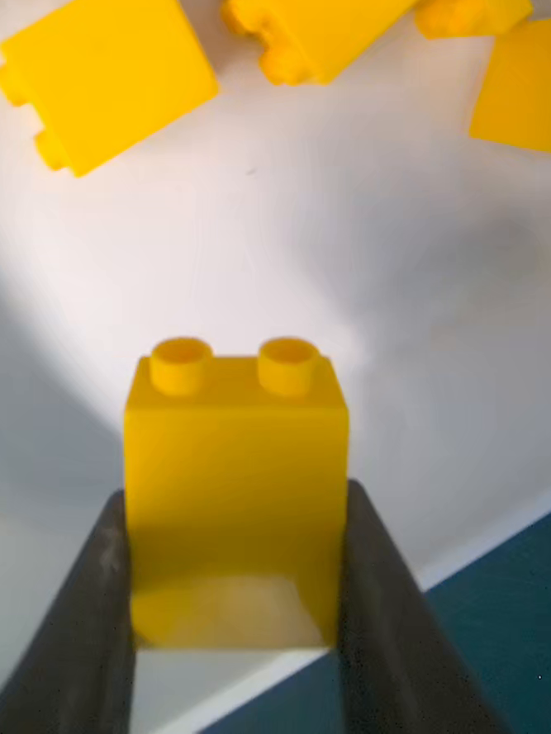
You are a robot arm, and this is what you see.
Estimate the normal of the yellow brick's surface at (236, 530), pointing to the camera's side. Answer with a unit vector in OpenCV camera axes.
(0.11, 0.41, -0.90)
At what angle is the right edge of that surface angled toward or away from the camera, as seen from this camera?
3° away
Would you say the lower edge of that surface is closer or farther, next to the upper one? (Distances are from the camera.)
Farther
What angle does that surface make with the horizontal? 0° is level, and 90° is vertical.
9°
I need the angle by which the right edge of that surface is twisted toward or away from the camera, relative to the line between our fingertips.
1° away
